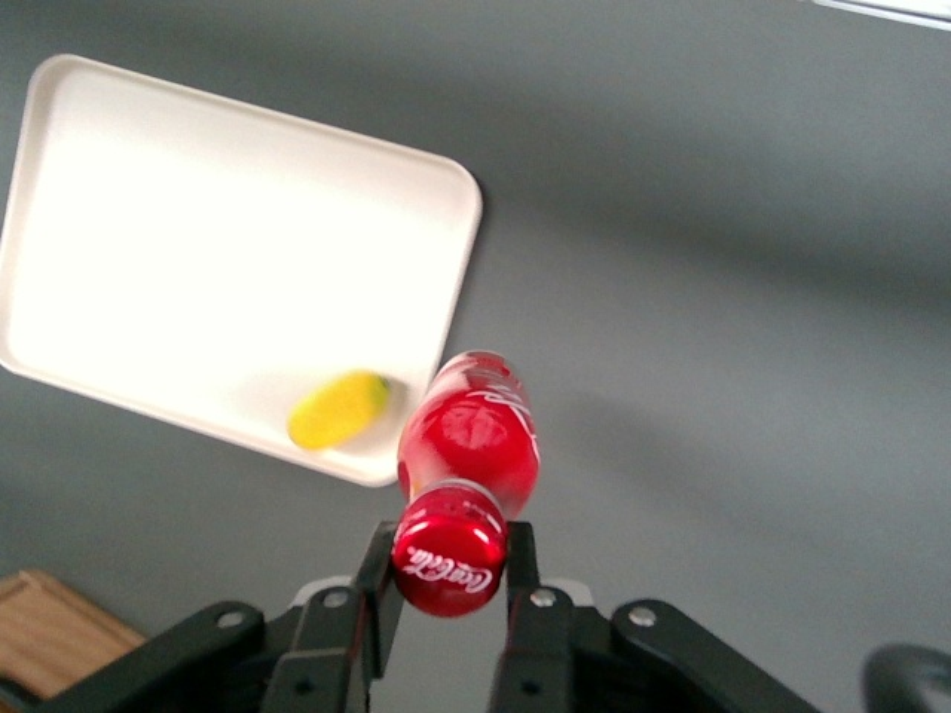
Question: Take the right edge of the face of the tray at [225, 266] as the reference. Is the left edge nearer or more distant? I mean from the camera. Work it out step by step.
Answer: Normal (right, down, forward): x=-0.09, y=0.09, z=-0.99
Result: more distant

